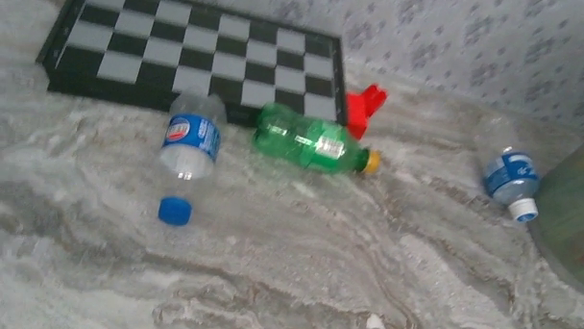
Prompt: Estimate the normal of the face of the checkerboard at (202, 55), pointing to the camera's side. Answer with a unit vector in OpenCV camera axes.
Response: [0.23, -0.60, -0.77]

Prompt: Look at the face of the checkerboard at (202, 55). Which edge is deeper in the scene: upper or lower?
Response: Upper

